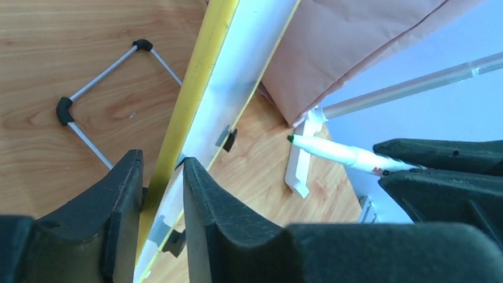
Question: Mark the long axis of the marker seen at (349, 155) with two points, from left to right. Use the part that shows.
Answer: (287, 139) and (423, 175)

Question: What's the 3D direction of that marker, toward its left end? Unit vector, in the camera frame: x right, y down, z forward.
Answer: [-0.94, -0.24, -0.24]

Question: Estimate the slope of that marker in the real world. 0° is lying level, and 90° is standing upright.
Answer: 37°

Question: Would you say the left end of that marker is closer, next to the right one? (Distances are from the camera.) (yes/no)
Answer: yes

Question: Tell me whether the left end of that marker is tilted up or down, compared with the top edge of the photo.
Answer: up

